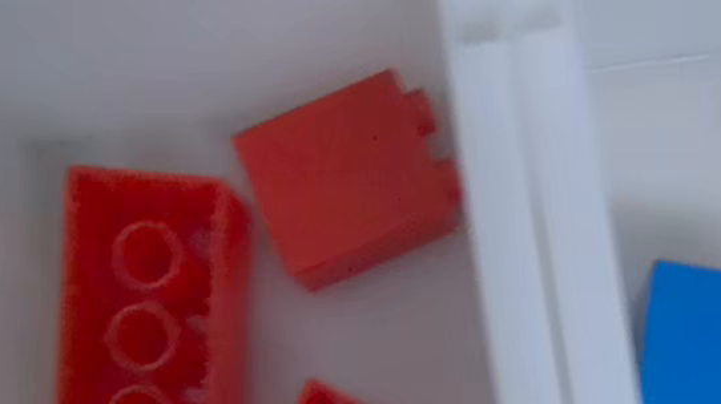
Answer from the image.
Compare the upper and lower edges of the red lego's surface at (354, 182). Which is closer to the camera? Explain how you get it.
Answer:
Normal (right, down, forward): x=-0.20, y=-0.28, z=-0.94
Result: lower
